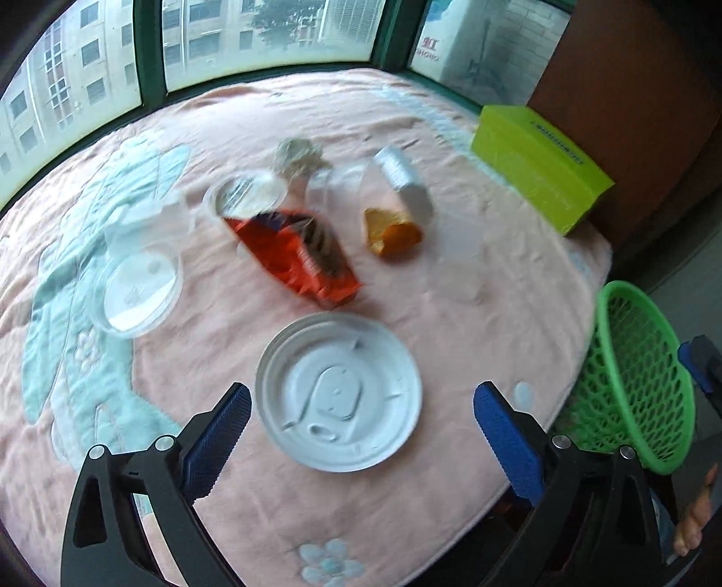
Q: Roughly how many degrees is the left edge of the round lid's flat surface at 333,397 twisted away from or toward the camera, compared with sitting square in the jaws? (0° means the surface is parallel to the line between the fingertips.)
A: 6° toward
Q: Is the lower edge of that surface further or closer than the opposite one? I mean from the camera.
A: closer
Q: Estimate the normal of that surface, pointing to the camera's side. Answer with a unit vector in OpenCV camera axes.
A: x=0.13, y=-0.55, z=-0.83
